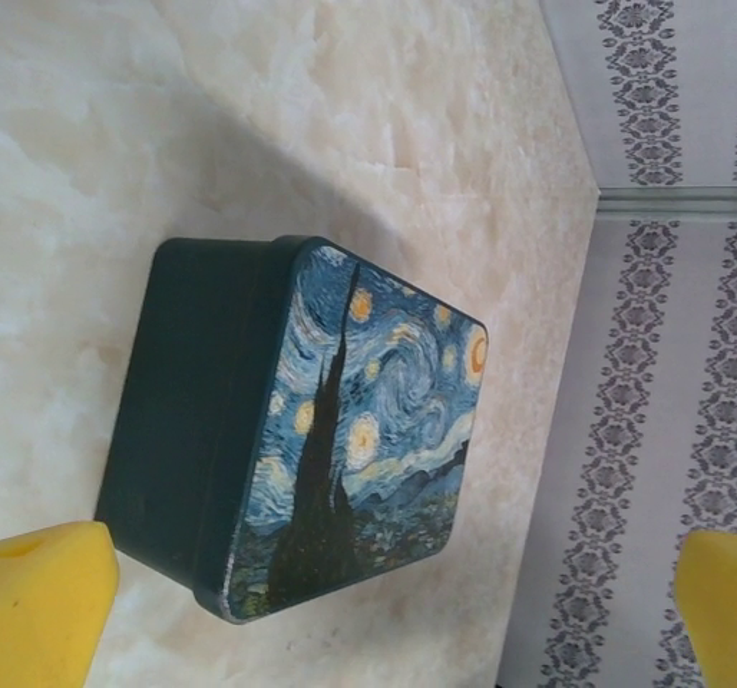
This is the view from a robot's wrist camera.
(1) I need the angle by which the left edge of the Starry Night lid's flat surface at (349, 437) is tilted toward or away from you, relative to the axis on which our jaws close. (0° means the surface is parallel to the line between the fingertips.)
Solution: toward me by 58°
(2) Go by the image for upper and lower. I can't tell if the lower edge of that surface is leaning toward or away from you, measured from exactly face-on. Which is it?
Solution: away from me
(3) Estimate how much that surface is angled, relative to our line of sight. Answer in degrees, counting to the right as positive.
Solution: 56
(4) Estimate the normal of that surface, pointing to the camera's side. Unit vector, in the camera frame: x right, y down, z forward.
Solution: x=0.82, y=0.13, z=-0.55
